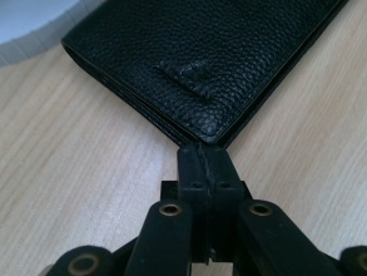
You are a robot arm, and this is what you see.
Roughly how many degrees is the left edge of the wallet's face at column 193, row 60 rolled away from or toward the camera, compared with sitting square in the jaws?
0°
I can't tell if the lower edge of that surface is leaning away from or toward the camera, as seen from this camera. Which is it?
toward
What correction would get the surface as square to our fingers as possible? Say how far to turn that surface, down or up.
turn it down by 33°
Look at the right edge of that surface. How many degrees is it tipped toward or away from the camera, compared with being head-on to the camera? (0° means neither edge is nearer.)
away by 5°
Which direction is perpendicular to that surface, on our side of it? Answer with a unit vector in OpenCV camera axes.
[0.04, -0.31, -0.95]
